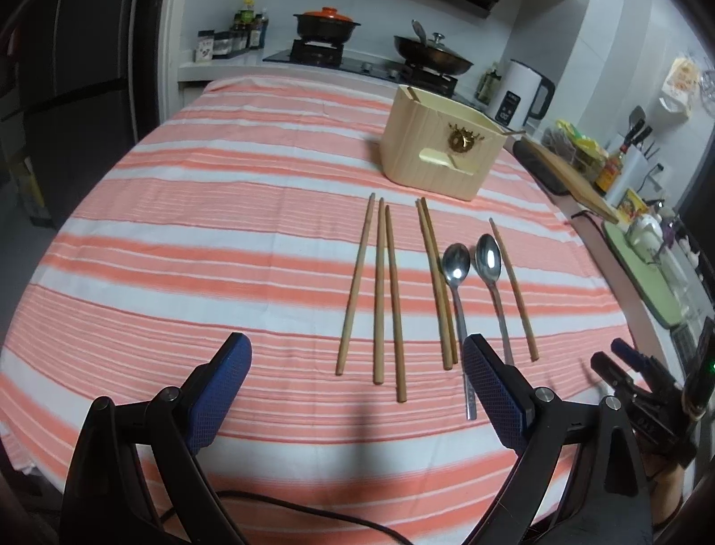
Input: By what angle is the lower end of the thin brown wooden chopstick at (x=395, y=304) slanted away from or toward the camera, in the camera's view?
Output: 39° toward the camera
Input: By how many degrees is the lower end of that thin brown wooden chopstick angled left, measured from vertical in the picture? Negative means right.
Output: -4
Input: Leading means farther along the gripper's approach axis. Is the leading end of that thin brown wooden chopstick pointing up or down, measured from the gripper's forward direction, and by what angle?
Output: 31° up
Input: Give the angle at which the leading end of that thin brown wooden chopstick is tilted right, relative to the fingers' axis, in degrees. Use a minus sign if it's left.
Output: 2
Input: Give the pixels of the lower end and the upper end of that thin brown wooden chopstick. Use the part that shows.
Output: (x=401, y=402) and (x=386, y=205)
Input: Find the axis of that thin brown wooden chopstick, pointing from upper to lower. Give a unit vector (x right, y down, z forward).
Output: x=-0.02, y=0.76, z=-0.65
